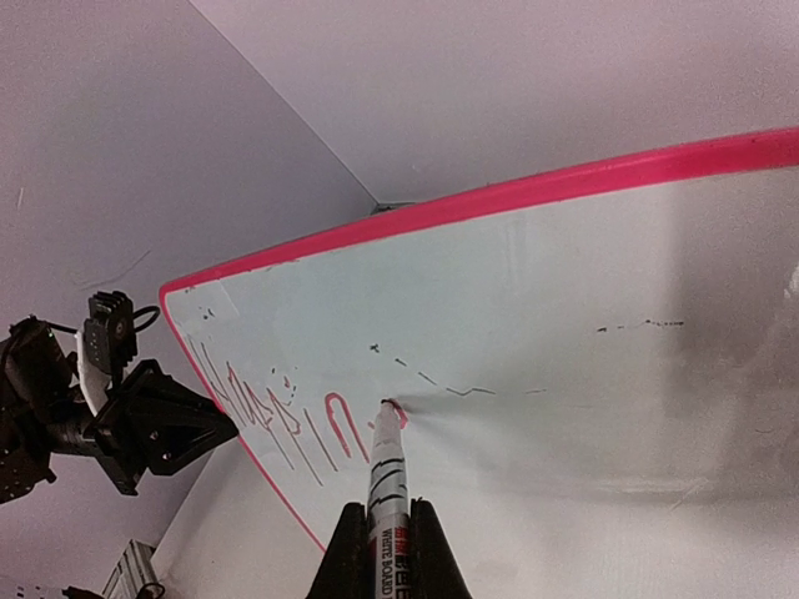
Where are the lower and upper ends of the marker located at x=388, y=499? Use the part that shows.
x=391, y=598 and x=385, y=399

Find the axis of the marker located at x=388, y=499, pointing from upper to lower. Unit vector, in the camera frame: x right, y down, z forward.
[0.04, 0.18, -0.98]

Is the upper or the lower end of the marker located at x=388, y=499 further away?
the upper end

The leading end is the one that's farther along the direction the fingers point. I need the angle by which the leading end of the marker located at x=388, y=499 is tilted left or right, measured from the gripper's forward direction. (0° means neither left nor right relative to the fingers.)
1° left

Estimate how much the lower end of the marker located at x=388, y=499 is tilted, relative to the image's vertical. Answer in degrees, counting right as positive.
2

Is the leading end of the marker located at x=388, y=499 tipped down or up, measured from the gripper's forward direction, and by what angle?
16° down

